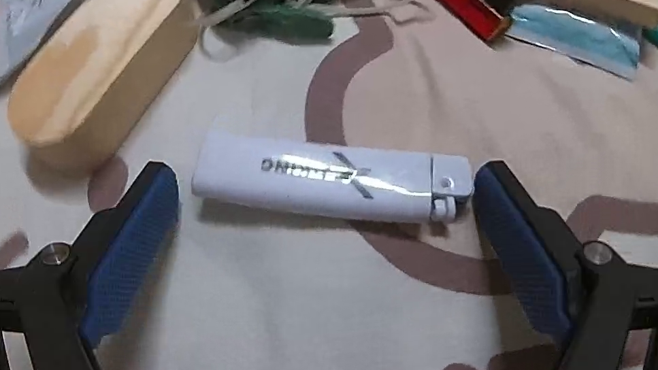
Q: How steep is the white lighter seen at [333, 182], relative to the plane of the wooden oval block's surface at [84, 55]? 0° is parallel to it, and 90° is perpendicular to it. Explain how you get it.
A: Ends: right [472, 193]; left [194, 160]
Axis, left to right (right, down, forward): x=0.99, y=0.12, z=-0.03
Other normal: x=0.07, y=-0.32, z=-0.94
Result: 3°
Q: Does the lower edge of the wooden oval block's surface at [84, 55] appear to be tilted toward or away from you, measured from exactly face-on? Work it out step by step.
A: Normal (right, down, forward): x=0.07, y=-0.32, z=-0.94
Result: Toward
